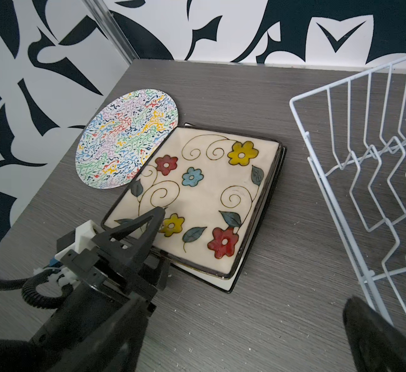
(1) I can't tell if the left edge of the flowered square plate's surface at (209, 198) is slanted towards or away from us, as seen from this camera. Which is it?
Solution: away from us
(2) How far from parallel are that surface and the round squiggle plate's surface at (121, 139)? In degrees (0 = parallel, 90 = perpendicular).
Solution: 2 degrees
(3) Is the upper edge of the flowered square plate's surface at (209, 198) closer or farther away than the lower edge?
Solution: farther away
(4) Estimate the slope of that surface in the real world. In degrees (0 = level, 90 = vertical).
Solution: 1 degree
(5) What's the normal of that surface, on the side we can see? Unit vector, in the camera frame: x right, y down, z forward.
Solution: [-0.39, -0.46, -0.80]
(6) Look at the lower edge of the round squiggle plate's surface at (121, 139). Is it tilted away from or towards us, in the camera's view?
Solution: towards us
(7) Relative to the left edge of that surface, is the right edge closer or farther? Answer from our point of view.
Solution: closer
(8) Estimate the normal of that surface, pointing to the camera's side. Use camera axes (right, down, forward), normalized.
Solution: [-0.39, -0.43, -0.82]
